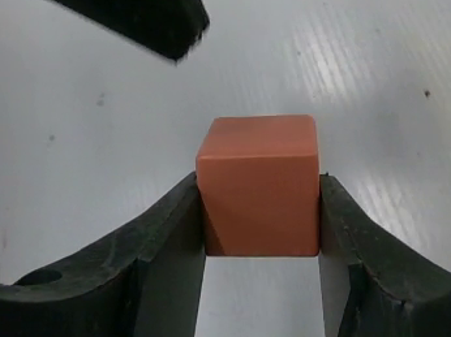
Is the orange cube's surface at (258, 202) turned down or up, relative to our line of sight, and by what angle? 28 degrees down
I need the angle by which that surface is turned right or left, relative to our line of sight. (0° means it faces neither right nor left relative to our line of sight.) 6 degrees left
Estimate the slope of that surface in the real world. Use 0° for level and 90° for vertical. 38 degrees
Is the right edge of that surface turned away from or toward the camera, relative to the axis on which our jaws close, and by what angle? 3 degrees toward the camera
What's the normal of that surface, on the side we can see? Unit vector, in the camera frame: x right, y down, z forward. x=-0.16, y=0.40, z=-0.90
